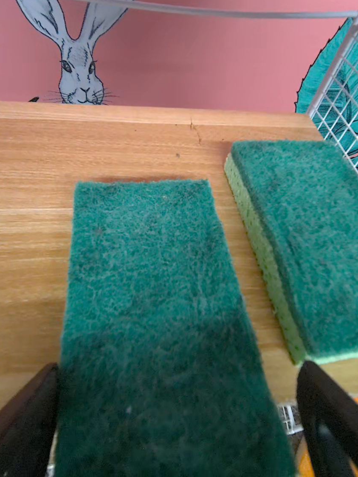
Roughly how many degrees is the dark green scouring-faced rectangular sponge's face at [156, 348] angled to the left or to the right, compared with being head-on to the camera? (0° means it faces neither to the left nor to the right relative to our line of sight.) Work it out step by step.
Normal (right, down, forward): [0.08, -0.58, -0.81]
Result: 1° right
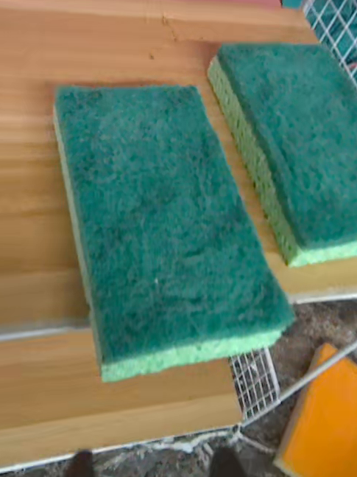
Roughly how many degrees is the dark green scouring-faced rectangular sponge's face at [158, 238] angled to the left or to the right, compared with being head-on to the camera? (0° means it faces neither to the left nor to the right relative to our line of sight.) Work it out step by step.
Normal (right, down, forward): [0.27, -0.51, -0.82]
Result: 16° right
